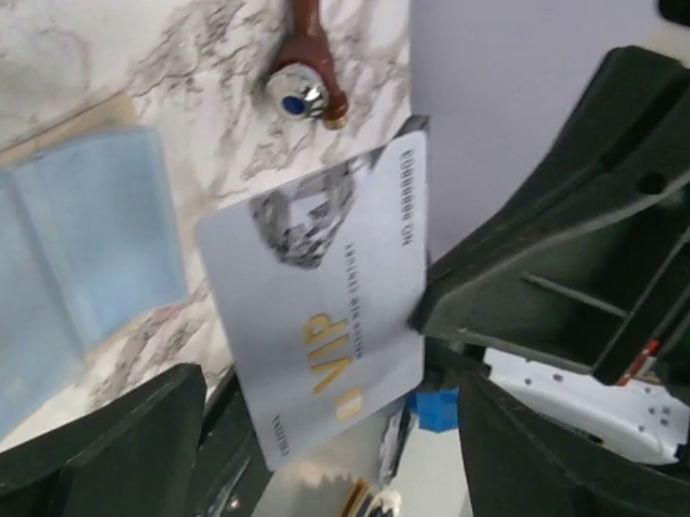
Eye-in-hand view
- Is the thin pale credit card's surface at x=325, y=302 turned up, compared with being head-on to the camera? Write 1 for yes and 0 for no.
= 0
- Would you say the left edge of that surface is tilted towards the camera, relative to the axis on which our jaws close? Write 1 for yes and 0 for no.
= 1
